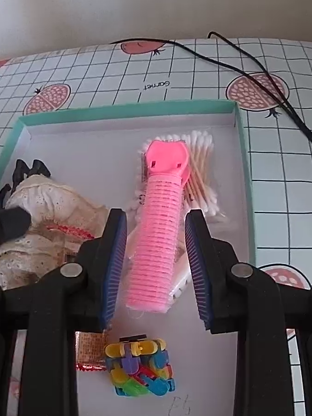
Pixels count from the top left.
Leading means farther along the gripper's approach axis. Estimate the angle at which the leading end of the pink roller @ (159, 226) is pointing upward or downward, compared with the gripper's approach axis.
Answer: up by 40°
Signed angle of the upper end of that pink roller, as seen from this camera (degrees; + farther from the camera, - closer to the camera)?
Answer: 20
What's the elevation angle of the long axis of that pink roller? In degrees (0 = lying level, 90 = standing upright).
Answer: 2°
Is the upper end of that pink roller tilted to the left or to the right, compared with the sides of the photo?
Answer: right
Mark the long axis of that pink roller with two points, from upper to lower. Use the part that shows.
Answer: (172, 140) and (144, 311)
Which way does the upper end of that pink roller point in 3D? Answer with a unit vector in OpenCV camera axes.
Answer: x=0.15, y=-0.92, z=0.37
